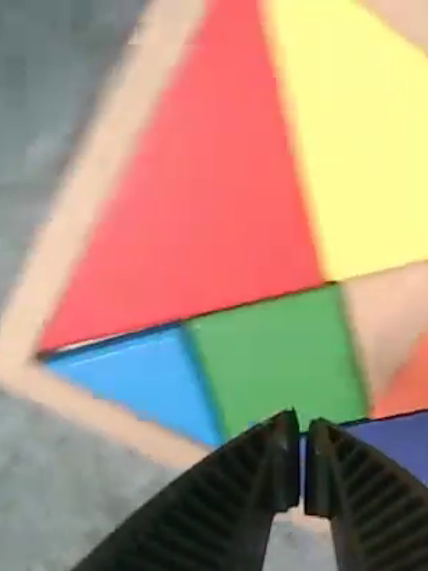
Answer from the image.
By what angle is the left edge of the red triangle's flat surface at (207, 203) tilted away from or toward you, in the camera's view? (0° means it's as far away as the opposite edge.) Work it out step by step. Normal (right, down, forward): (-0.18, 0.29, -0.94)
Result: away by 11°
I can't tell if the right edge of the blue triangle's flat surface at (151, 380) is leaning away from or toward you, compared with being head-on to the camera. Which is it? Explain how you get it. Normal (right, down, forward): (-0.14, 0.33, -0.93)
Result: toward
